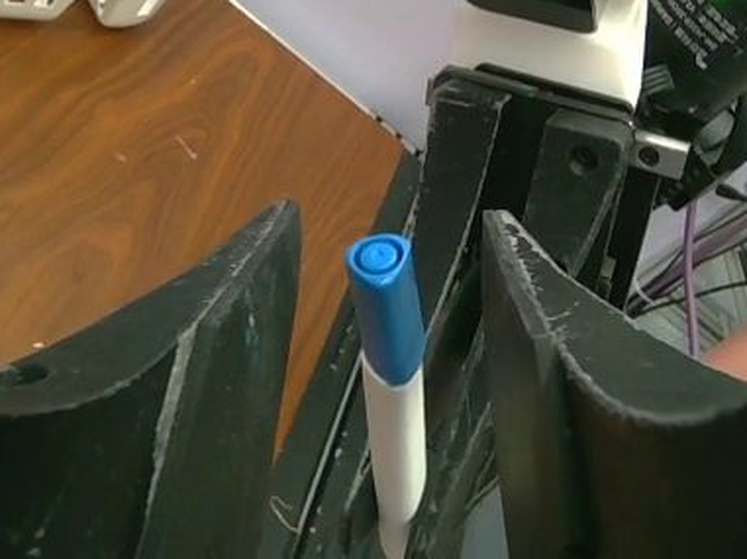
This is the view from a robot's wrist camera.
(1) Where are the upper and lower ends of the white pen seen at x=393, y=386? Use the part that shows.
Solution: x=383, y=235 and x=404, y=557
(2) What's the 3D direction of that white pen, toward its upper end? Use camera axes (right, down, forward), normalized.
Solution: [-0.06, -0.67, -0.74]
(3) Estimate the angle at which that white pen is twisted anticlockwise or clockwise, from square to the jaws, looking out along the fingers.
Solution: 1° anticlockwise
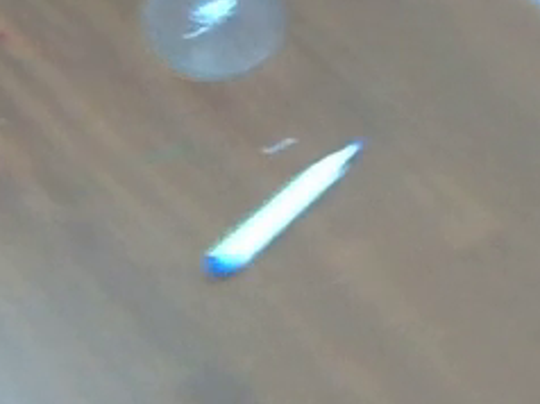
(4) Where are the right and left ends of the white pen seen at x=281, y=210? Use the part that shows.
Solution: x=360, y=142 and x=208, y=274
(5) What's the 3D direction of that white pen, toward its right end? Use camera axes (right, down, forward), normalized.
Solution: [0.61, -0.52, 0.59]
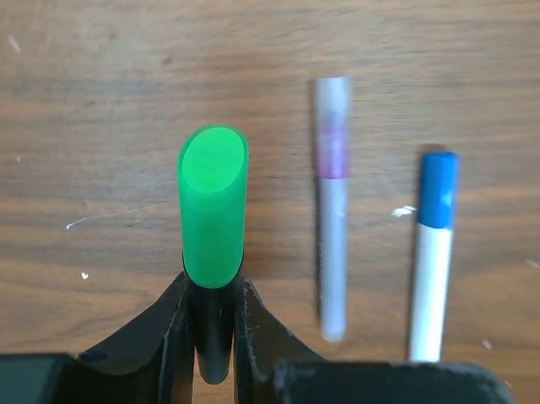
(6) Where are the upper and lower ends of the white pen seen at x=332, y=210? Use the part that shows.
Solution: x=332, y=77 and x=333, y=341
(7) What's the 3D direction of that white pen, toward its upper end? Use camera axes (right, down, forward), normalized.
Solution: [-0.06, -0.95, -0.31]
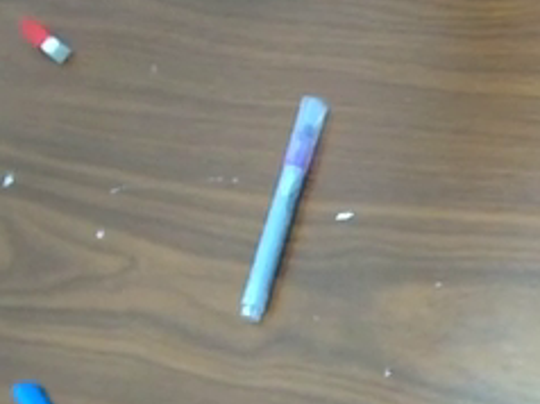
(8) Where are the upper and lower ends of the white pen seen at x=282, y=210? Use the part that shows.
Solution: x=317, y=98 and x=249, y=319
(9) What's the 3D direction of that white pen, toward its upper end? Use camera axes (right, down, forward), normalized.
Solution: [0.30, -0.90, 0.33]
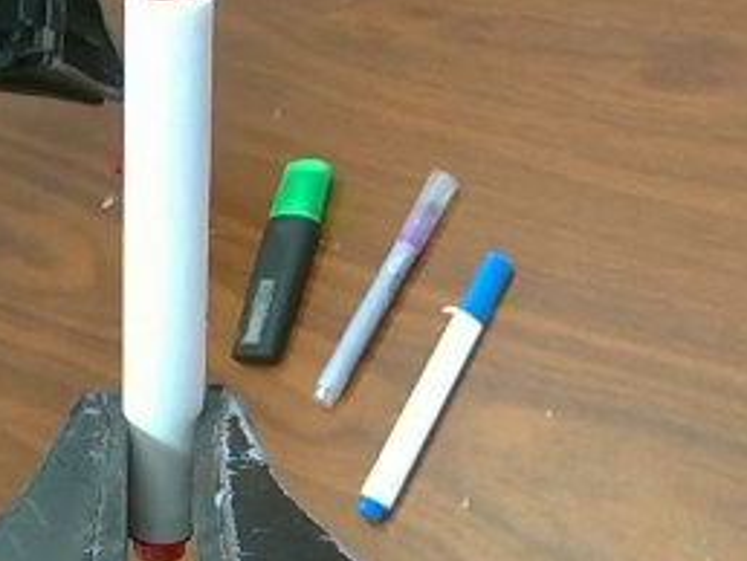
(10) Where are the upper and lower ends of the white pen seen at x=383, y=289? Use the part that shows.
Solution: x=448, y=173 and x=320, y=402
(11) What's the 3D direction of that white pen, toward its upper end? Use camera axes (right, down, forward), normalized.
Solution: [0.46, -0.83, 0.32]
